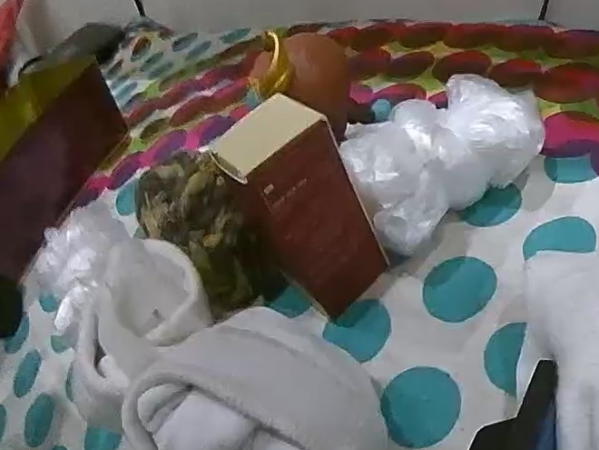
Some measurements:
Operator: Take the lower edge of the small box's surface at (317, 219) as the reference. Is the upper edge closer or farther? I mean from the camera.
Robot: Closer.
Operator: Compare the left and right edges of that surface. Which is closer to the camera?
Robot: The left edge.
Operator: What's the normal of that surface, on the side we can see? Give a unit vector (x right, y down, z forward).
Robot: x=0.49, y=0.40, z=-0.78
